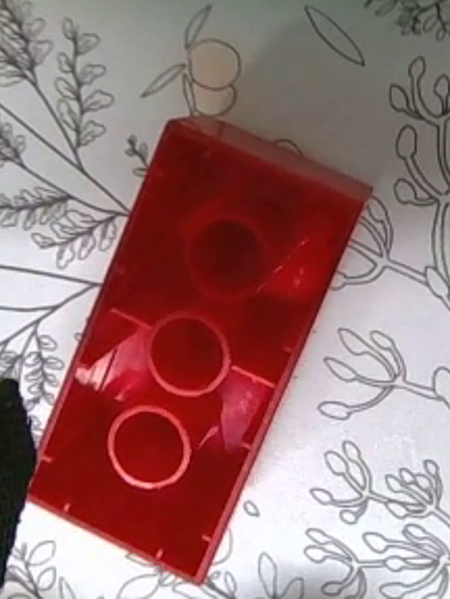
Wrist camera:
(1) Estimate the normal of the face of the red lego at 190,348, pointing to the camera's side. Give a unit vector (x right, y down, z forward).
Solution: x=-0.23, y=0.29, z=-0.93
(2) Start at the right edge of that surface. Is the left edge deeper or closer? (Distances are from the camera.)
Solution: deeper
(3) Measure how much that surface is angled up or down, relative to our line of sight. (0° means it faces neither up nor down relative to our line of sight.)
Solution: down by 20 deg
